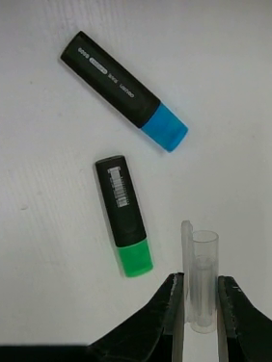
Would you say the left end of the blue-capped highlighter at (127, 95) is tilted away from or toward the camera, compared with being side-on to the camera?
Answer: Toward
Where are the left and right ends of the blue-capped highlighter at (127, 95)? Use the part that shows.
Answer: (69, 43) and (179, 141)
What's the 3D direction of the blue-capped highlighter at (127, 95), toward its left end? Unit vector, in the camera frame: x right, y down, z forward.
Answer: x=-0.75, y=-0.57, z=-0.34
